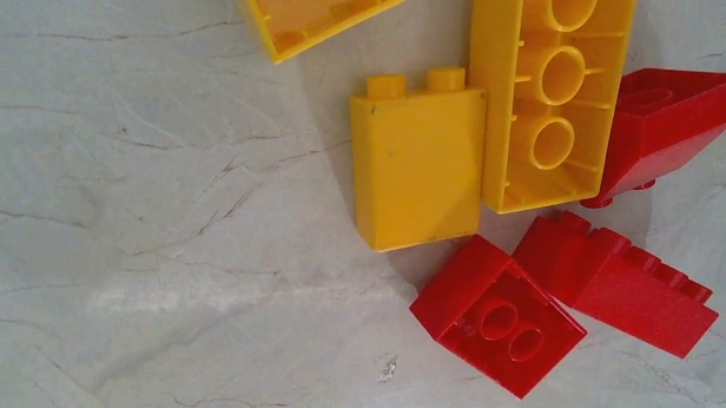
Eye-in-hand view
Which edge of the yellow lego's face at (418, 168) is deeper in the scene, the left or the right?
the right edge
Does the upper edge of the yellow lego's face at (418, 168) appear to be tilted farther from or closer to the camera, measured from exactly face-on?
closer to the camera
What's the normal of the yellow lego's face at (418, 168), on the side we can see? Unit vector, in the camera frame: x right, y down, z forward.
x=0.29, y=0.29, z=-0.91
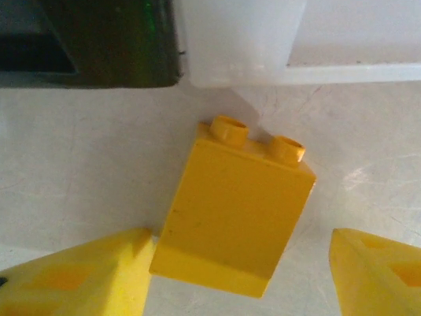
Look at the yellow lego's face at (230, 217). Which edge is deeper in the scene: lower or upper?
the lower edge
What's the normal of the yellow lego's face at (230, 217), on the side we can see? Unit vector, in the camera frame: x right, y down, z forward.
x=0.02, y=0.36, z=-0.93
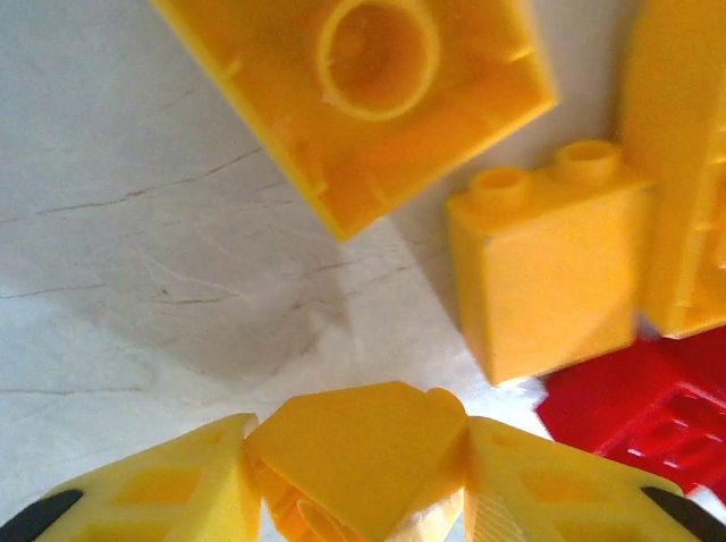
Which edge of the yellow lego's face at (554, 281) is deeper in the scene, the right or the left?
the right edge
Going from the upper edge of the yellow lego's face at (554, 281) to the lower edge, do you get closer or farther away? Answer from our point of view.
farther away
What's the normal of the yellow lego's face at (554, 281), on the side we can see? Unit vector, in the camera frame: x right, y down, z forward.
x=0.17, y=0.53, z=-0.83
